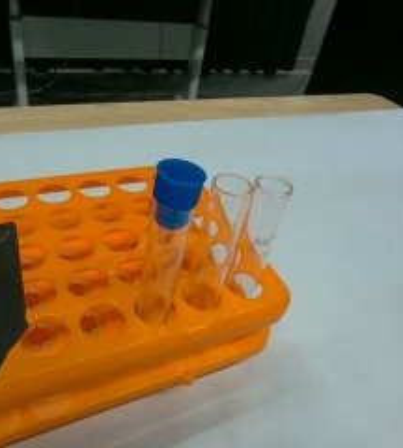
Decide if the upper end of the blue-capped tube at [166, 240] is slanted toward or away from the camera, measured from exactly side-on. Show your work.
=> Ends: upper [180, 159]; lower [152, 322]
Axis, lower to upper (right, down, forward): [0.18, -0.75, -0.63]
Result: toward
